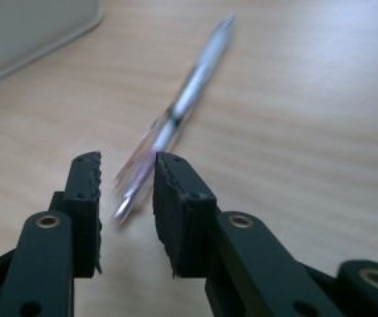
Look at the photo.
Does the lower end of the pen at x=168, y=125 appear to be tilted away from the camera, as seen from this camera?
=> No.
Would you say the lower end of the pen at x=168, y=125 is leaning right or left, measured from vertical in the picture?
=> Left.
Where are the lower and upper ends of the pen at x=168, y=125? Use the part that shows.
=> x=109, y=217 and x=236, y=16
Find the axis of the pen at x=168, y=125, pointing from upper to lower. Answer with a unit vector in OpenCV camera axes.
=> (-0.41, 0.76, -0.50)
